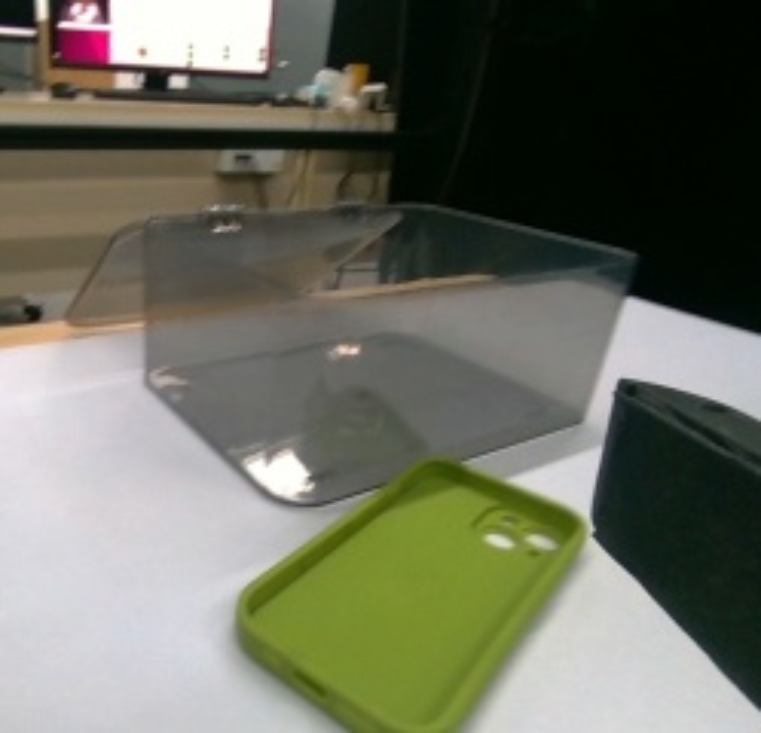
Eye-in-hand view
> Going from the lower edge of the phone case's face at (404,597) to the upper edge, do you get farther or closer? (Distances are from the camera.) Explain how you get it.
Normal (right, down, forward): [0.15, -0.91, -0.38]
Result: farther
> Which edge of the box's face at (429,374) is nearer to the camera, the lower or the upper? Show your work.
Normal (right, down, forward): [0.66, 0.37, -0.65]
Result: upper
